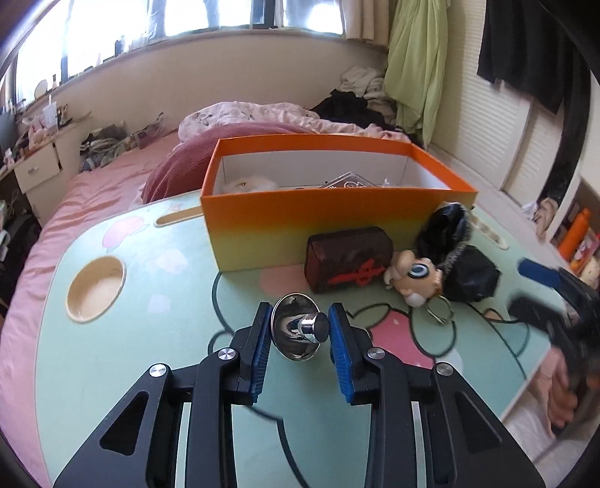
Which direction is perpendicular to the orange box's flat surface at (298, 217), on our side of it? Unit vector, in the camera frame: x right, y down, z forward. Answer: [0.19, 0.71, -0.68]
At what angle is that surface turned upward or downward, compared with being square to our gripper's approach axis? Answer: downward by 32 degrees
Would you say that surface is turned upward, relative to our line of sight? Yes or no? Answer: no
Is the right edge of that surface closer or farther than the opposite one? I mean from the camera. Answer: farther
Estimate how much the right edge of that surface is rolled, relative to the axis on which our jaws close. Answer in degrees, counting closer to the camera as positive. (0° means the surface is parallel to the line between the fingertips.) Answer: -10
